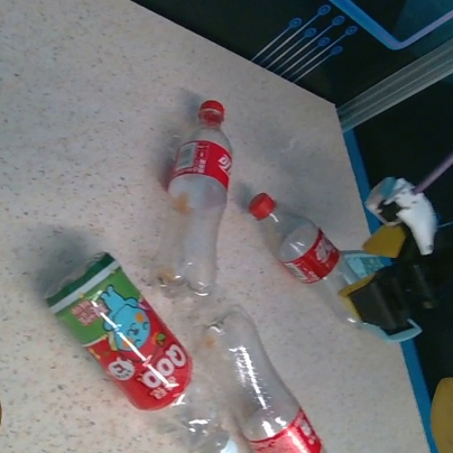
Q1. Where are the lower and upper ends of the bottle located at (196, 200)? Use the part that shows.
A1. (181, 298) and (213, 100)

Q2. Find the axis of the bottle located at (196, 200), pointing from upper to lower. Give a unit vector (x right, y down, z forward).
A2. (-0.11, 0.88, -0.45)

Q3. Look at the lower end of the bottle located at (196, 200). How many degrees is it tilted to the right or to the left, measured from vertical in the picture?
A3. to the left by 9 deg

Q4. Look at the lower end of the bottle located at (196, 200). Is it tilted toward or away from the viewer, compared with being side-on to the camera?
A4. toward the viewer

